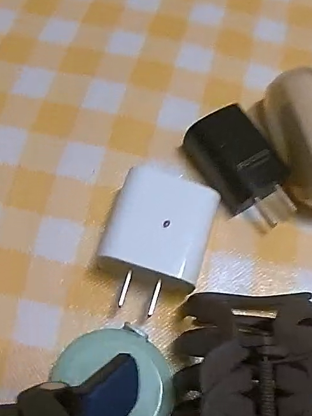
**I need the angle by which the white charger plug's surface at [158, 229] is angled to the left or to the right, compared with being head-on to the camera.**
To the right by 3 deg

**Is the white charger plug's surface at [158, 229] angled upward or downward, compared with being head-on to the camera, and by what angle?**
Upward by 19 deg

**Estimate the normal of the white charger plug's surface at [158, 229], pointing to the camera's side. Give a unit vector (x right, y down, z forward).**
x=0.05, y=-0.37, z=-0.93

